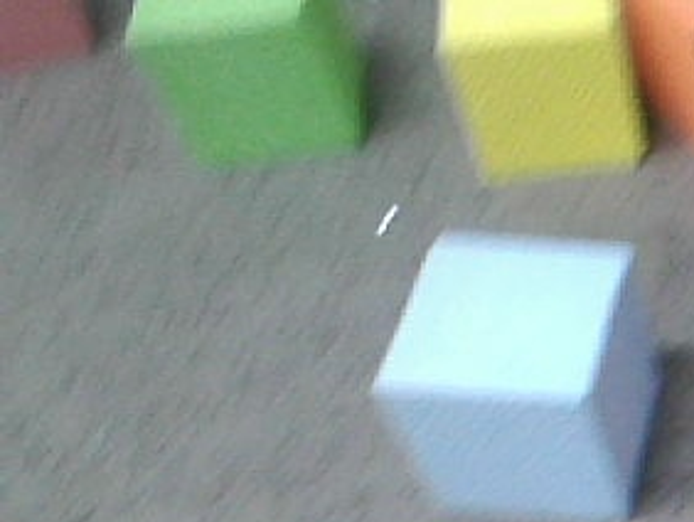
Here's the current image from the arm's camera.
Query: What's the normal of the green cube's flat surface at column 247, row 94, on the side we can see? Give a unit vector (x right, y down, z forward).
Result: [-0.06, 0.68, -0.73]
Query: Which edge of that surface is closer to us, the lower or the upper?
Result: upper
